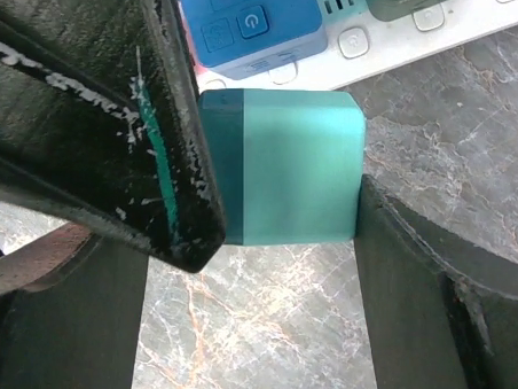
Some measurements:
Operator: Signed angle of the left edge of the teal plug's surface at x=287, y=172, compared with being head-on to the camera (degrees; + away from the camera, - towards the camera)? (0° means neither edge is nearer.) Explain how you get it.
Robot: Normal (right, down, forward): (0.06, 0.38, -0.92)
Result: -7
